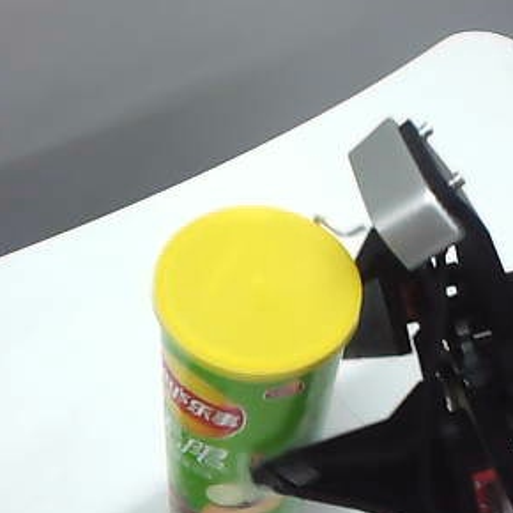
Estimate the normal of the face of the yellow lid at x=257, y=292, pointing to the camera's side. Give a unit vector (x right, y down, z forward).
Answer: (0.07, -0.63, -0.77)
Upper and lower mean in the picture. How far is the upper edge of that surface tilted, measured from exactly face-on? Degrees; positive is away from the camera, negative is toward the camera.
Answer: 37
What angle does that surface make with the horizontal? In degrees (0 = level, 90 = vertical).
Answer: 1 degree.
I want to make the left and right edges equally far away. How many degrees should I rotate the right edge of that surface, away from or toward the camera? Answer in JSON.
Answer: {"turn": "toward", "degrees": 5}
